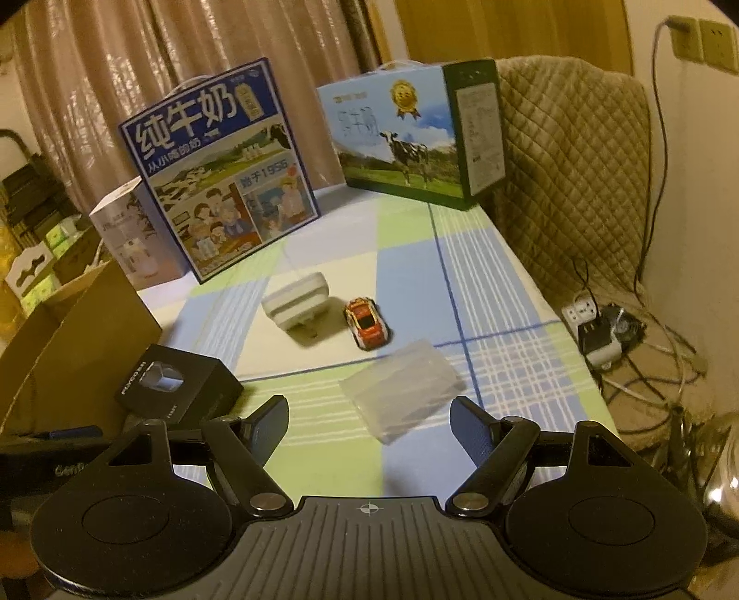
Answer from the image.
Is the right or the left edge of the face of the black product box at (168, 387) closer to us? right
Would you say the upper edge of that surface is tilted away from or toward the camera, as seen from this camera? away
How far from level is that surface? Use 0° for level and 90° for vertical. 2 deg
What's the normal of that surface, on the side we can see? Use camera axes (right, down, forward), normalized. (-0.24, -0.73, -0.64)
